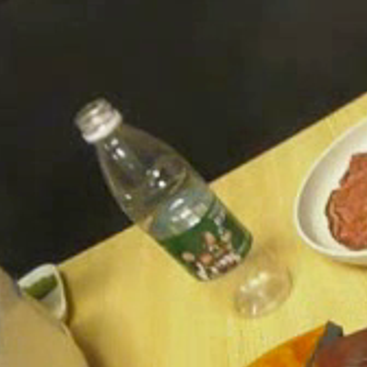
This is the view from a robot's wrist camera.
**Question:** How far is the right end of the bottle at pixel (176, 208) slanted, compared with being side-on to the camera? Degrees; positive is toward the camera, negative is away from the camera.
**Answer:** -21

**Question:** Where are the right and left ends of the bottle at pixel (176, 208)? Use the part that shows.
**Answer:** (277, 304) and (82, 108)

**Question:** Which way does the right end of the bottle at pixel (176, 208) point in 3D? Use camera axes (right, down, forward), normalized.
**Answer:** [0.61, 0.72, 0.32]

